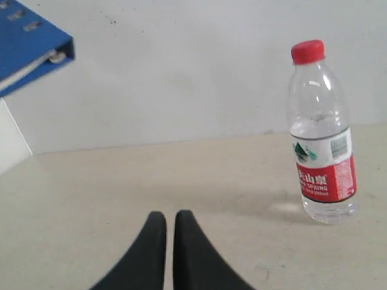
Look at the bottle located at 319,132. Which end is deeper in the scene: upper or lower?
Lower
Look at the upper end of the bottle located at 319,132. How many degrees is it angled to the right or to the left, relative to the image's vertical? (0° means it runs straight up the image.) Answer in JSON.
{"direction": "left", "degrees": 8}
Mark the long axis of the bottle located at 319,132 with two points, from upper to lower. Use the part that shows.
307,41 and 332,223
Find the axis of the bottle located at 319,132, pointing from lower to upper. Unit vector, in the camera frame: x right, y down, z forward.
(-0.22, -0.94, -0.25)
